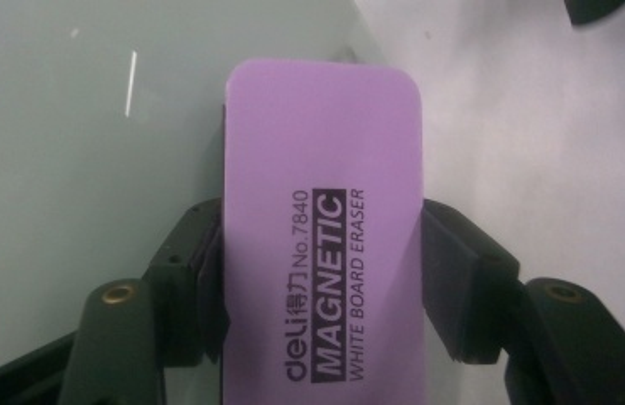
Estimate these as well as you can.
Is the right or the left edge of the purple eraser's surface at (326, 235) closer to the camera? Left.
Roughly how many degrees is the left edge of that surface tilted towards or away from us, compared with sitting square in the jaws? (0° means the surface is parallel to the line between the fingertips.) 7° towards.
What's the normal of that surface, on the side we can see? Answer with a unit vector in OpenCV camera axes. x=0.19, y=-0.12, z=-0.97
